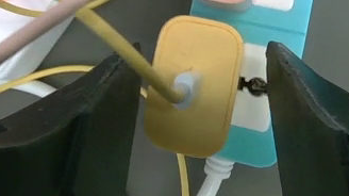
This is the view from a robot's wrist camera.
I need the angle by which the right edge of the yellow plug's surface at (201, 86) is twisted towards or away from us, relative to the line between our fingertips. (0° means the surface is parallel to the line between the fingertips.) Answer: 6° towards us
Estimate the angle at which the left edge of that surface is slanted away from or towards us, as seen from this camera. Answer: 7° away from us
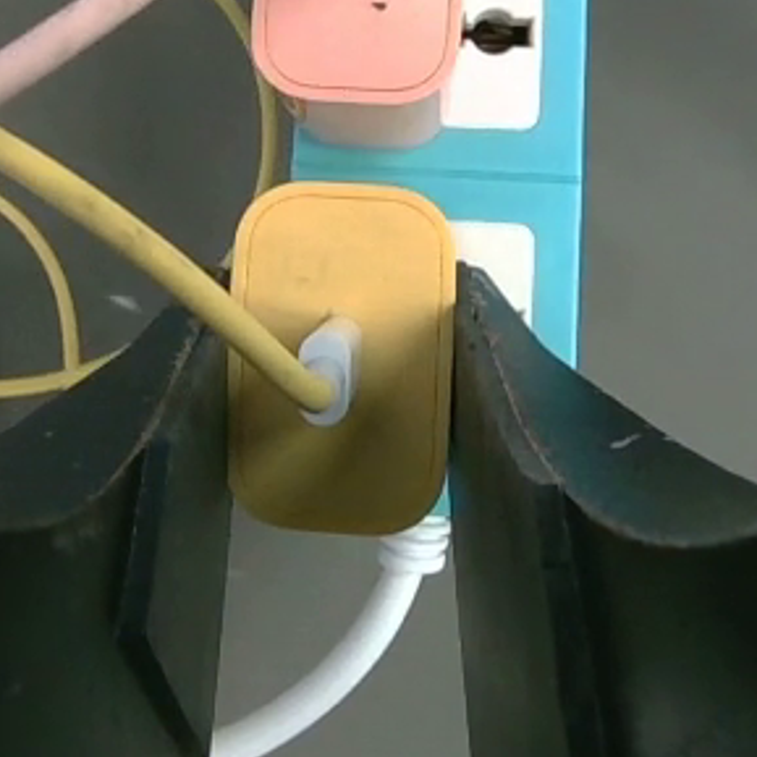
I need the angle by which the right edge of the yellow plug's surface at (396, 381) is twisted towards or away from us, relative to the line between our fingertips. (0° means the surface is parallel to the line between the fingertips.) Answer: 0°
